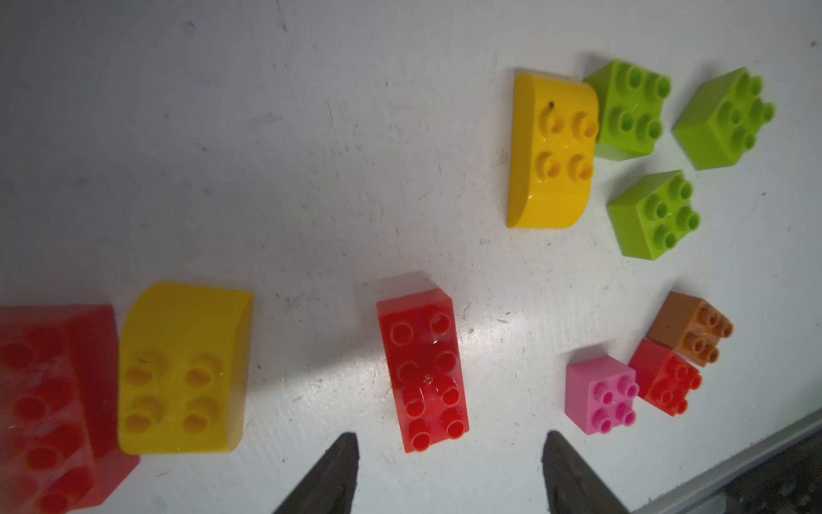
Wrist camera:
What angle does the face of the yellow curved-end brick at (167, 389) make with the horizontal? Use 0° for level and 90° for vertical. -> 8 degrees.
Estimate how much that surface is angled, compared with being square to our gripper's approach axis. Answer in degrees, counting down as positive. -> -22
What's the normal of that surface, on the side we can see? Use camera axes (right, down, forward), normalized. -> (0.23, 0.01, -0.97)
